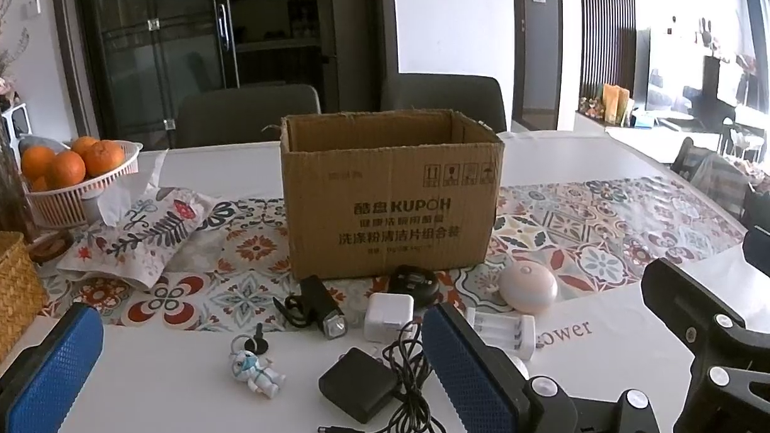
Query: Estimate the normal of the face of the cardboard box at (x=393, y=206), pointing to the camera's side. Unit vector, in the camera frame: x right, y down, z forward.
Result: x=0.17, y=0.49, z=-0.85
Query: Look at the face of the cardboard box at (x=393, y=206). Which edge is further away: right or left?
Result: Right
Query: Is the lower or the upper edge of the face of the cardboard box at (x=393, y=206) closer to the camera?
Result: Upper
